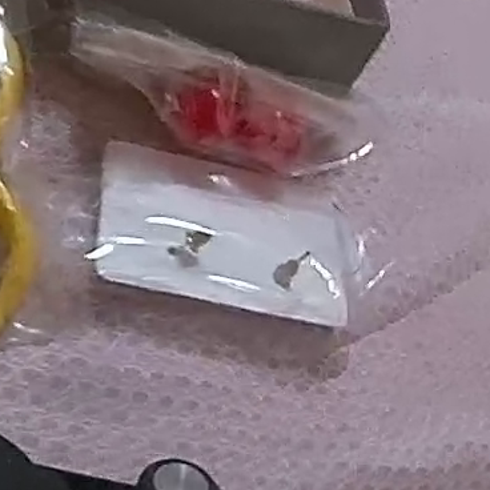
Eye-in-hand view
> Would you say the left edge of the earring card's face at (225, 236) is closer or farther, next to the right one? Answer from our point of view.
closer
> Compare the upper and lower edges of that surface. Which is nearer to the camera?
the lower edge
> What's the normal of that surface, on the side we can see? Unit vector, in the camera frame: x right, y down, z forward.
(0.41, -0.56, -0.72)
